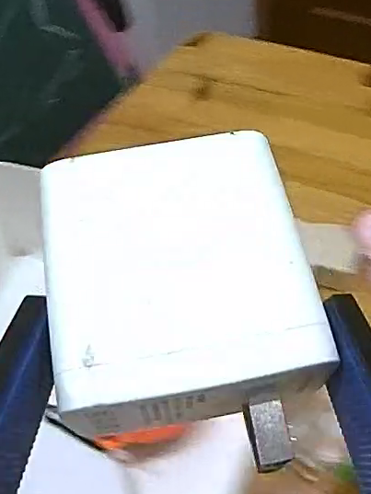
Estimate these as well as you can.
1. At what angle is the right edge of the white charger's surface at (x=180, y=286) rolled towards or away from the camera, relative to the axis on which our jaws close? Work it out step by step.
Normal (right, down, forward): [-0.06, -0.57, -0.82]
Line between the fingertips: [1.00, 0.00, -0.01]
Result: towards the camera by 3 degrees
